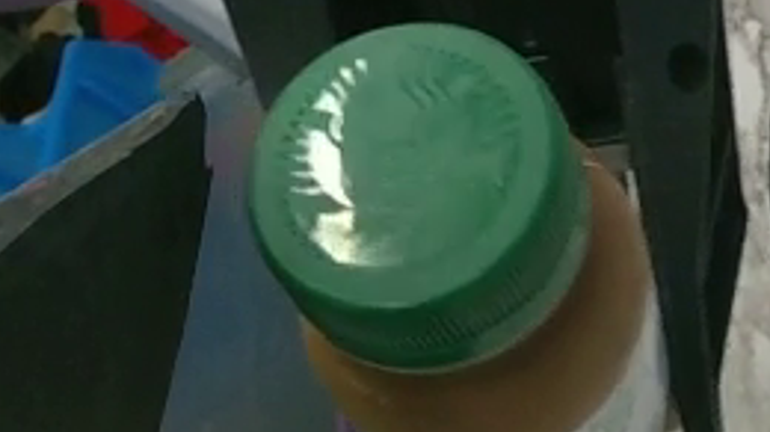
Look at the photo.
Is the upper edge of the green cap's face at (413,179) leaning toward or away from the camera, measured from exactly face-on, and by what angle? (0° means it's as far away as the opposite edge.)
25 degrees away
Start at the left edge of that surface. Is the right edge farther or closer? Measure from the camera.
closer
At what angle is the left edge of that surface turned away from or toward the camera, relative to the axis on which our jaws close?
9 degrees away
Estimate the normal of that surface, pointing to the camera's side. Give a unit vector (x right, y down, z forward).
[-0.29, -0.38, -0.88]
